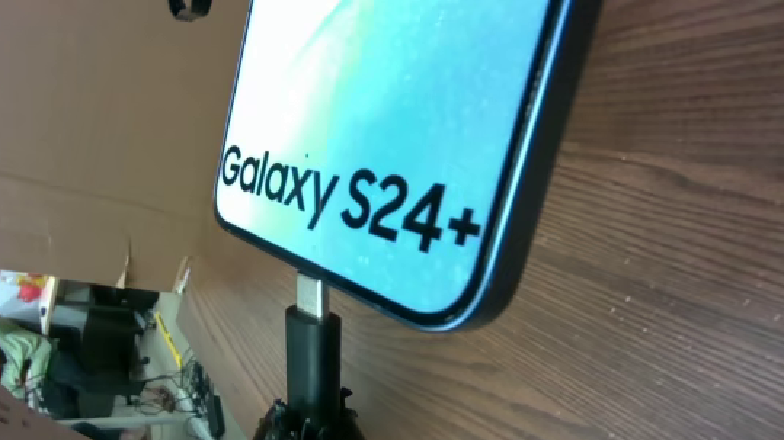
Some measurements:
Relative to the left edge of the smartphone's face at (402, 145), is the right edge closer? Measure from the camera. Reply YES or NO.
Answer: YES
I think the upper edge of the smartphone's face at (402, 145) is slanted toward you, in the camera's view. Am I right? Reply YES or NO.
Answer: NO
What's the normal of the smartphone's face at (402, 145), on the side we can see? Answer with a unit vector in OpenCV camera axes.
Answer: x=-0.65, y=-0.15, z=-0.74
